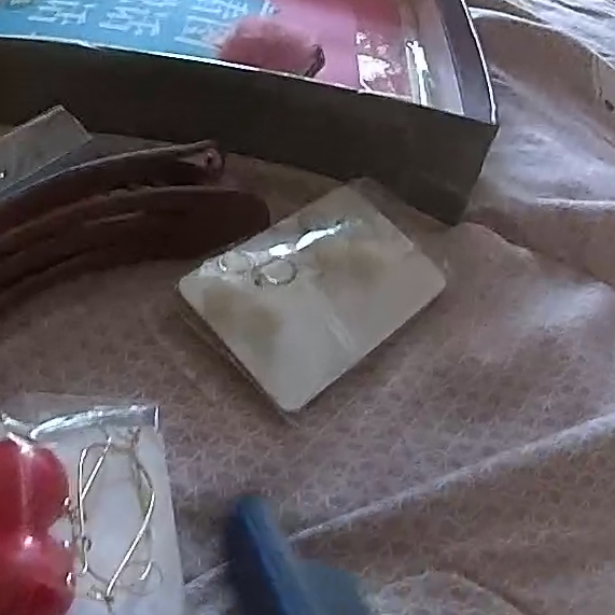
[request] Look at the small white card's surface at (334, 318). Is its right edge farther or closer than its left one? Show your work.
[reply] Normal (right, down, forward): x=0.32, y=-0.48, z=-0.81
Result: farther
